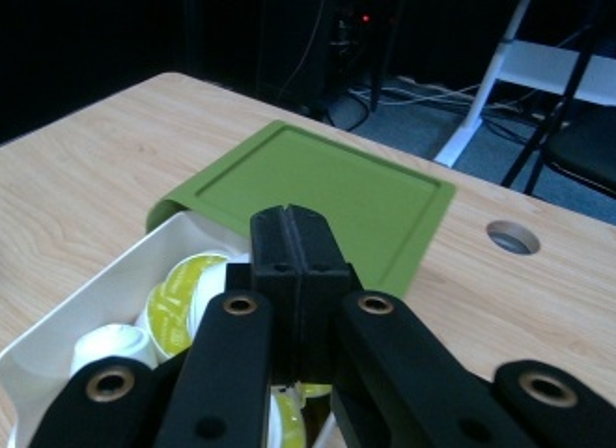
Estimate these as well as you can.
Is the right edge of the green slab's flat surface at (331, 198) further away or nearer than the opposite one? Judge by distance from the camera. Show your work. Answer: Normal (right, down, forward): x=0.14, y=-0.75, z=-0.65
Result: Further away
